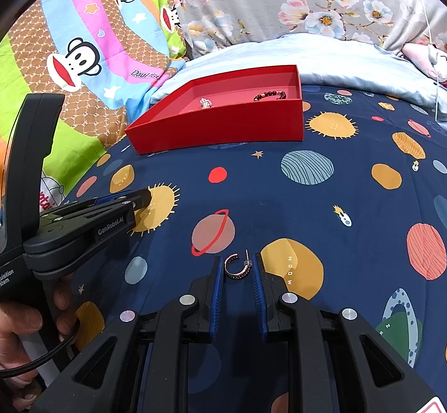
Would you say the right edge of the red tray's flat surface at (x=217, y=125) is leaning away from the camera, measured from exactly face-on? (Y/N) N
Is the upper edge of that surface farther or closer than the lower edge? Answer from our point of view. closer
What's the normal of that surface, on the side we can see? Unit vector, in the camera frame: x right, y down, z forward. (-0.26, 0.78, -0.57)
